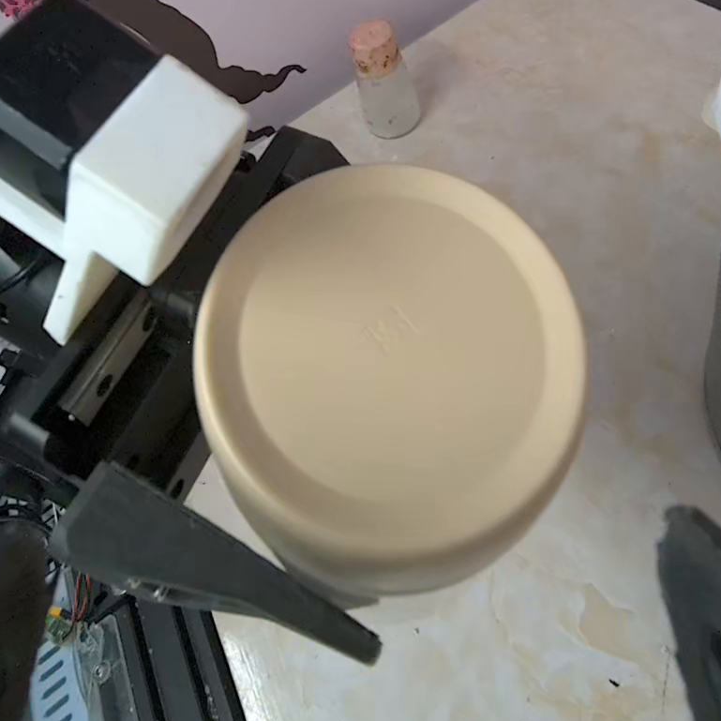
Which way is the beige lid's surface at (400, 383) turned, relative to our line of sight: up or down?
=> up
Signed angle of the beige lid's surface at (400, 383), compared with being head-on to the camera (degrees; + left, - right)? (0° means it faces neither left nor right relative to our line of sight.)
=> -5
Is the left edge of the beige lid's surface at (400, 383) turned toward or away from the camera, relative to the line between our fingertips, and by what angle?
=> 1° toward the camera
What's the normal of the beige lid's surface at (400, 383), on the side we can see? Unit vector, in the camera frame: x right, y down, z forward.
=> [0.03, -0.32, -0.95]
